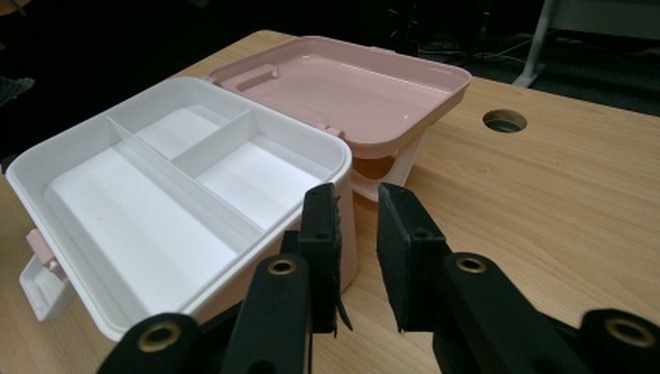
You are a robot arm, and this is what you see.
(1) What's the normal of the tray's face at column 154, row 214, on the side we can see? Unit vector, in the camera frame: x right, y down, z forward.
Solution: x=-0.13, y=-0.70, z=-0.71
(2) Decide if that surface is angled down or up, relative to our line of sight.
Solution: Up
